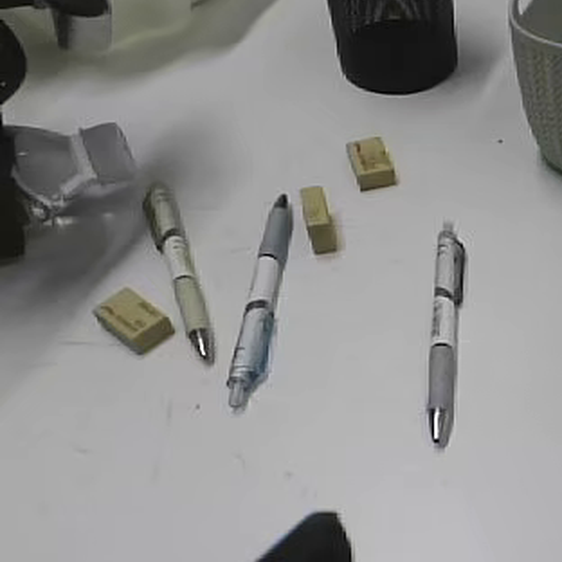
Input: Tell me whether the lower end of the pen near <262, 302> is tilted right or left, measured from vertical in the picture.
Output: left
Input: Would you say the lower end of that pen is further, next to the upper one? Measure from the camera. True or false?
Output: false
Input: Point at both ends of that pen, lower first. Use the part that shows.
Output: <239, 409> and <285, 195>
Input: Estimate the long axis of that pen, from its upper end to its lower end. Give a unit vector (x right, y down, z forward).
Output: (-0.15, 0.72, -0.68)
